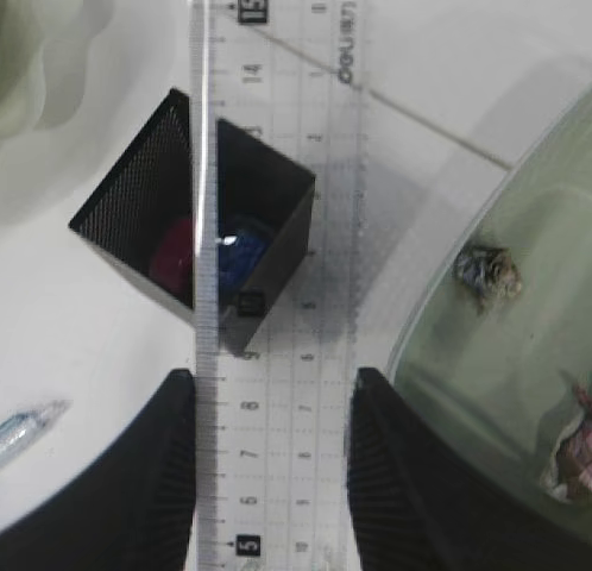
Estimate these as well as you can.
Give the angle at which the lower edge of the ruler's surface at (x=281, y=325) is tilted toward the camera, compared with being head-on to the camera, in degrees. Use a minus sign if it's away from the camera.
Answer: -17
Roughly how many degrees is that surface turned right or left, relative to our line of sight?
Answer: Right by 4 degrees
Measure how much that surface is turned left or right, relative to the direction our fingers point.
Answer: Right by 1 degree
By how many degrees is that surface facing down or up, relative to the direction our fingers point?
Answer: Up by 14 degrees
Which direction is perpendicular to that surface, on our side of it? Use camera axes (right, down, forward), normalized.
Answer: x=0.09, y=0.22, z=-0.97
